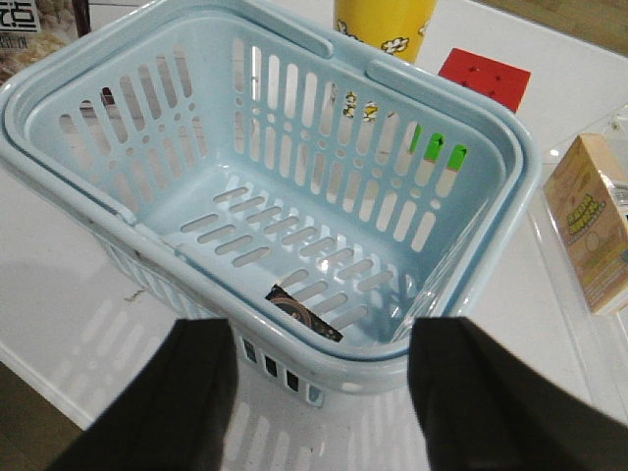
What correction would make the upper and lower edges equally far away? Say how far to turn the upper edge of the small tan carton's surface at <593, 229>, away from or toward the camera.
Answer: turn it toward the camera by 3°
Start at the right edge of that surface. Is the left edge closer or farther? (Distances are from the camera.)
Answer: farther
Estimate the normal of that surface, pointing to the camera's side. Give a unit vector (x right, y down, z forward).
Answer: (-1.00, -0.03, -0.08)
